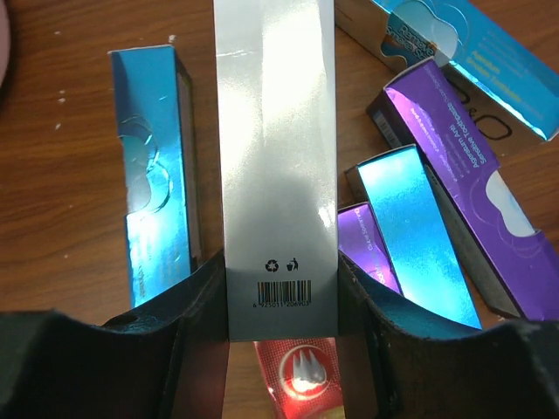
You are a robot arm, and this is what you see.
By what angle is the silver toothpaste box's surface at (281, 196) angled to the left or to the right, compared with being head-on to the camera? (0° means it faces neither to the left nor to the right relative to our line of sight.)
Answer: Right by 3°.
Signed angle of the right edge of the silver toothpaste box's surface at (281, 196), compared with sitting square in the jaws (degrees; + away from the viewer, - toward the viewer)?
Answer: 4
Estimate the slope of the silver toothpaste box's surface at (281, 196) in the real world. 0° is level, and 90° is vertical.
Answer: 5°.
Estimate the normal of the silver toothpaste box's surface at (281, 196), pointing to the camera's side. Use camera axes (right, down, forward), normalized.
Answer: [0.04, 0.06, -1.00]
